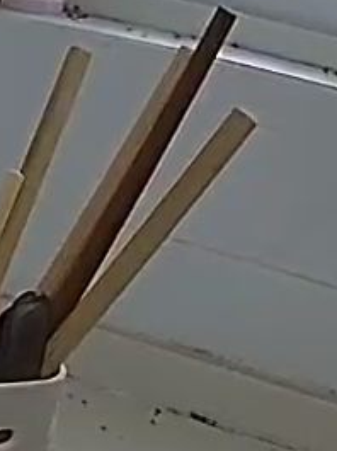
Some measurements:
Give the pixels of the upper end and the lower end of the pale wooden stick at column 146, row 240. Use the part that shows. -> column 247, row 114 and column 43, row 365
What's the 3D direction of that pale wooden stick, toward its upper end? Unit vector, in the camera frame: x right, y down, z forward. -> (0.62, -0.75, -0.23)
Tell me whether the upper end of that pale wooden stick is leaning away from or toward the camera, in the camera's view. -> Toward
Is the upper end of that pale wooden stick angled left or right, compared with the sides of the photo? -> Right
